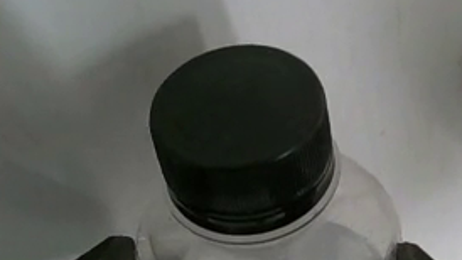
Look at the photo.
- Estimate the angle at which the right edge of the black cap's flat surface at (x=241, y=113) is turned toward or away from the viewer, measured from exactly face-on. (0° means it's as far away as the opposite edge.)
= Toward the viewer by 6 deg
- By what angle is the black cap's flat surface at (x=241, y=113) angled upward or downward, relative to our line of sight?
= Upward by 42 deg
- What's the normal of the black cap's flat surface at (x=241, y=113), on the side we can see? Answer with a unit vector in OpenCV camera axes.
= [-0.09, -0.65, -0.76]
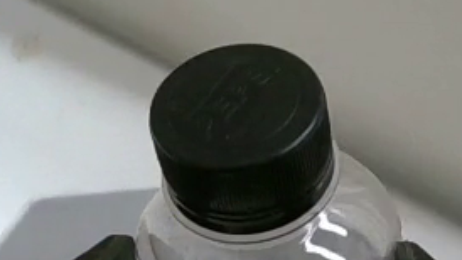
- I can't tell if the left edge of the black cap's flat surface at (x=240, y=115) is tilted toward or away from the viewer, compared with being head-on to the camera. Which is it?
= Away from the viewer
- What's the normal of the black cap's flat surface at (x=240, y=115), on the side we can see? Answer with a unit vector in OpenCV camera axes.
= [-0.18, -0.70, -0.69]
